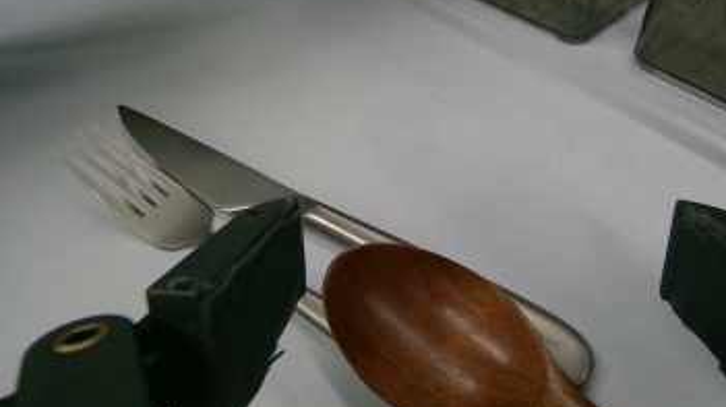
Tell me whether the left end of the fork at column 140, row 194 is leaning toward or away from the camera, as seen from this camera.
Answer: Away.
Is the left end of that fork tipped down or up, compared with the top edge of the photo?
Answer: Up.
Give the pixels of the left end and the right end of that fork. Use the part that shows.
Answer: column 70, row 138 and column 201, row 243
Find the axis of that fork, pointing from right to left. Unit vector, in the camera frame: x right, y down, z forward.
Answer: x=-0.71, y=-0.40, z=0.58
